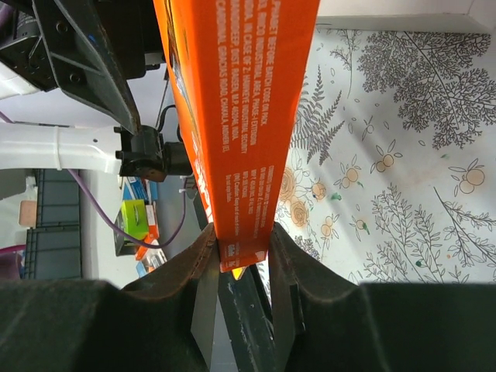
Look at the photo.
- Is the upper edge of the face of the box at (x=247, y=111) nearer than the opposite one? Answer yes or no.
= Yes.
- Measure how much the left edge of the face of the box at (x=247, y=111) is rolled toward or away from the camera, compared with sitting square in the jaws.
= Toward by 15 degrees.
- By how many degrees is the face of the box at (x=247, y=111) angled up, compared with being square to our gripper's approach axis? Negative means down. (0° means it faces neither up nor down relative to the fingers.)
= -5
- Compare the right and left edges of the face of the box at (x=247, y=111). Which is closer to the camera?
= Left.
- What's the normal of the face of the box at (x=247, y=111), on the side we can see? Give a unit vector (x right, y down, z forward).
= (0.26, 0.79, -0.56)
